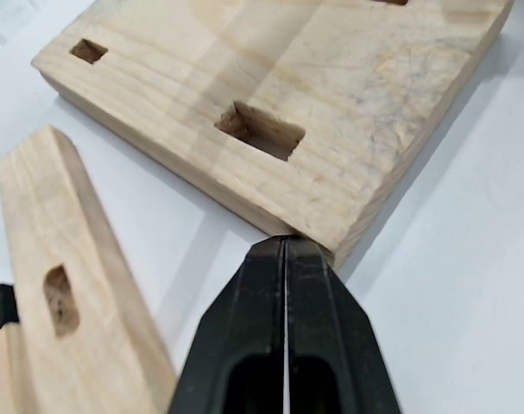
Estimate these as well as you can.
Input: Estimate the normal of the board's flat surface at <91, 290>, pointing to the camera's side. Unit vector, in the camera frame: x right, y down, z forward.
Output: x=-0.27, y=-0.46, z=-0.85
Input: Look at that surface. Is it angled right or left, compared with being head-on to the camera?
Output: left
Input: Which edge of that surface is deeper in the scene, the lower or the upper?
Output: upper
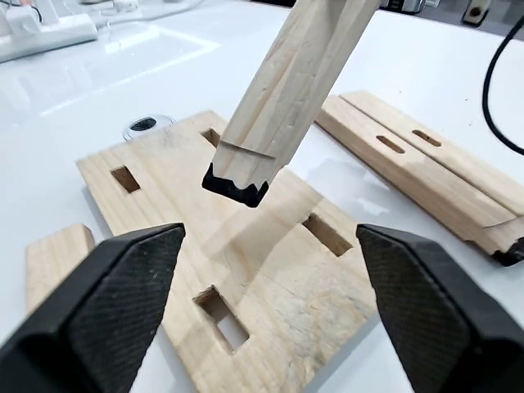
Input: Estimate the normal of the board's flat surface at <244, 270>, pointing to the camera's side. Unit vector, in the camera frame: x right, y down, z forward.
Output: x=-0.03, y=-0.68, z=-0.73
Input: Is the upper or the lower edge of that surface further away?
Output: upper
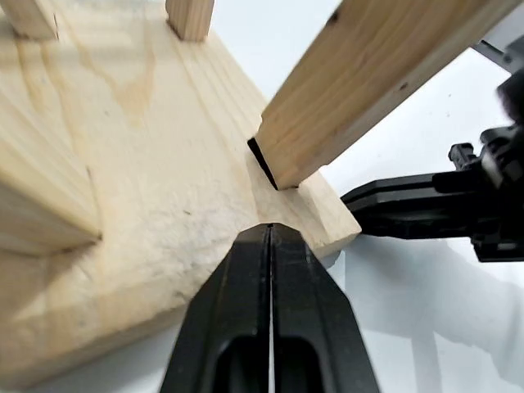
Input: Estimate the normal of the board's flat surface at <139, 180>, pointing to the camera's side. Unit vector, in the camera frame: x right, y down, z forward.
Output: x=0.25, y=-0.60, z=-0.76
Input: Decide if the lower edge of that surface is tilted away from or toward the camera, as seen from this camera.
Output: toward
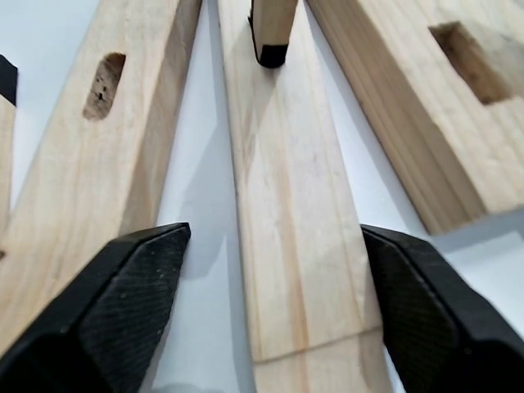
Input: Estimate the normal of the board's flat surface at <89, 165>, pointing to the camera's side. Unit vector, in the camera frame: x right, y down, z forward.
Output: x=-0.06, y=-0.40, z=-0.91
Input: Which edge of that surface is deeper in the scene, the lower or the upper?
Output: upper
